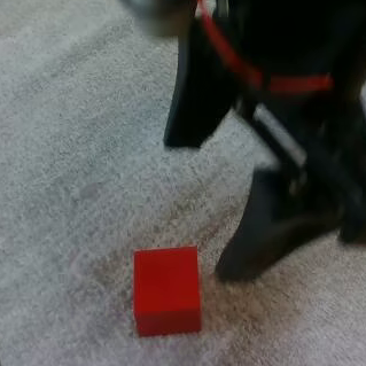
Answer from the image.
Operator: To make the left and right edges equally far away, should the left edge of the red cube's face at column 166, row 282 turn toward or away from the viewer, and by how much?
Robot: Turn it toward the viewer by 2°.
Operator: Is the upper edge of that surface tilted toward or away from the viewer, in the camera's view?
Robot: Away from the viewer.
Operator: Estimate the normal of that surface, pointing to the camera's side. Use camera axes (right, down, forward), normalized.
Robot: x=-0.02, y=-0.54, z=-0.84
